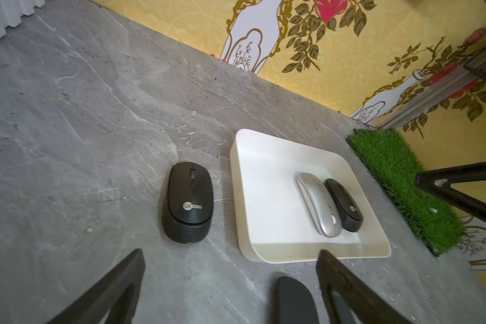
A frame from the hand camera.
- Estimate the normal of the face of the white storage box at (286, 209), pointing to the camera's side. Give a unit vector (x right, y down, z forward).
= x=0.47, y=-0.53, z=-0.70
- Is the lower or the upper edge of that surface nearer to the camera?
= the lower edge
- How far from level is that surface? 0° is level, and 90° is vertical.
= 1°
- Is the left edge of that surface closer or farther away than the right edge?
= closer
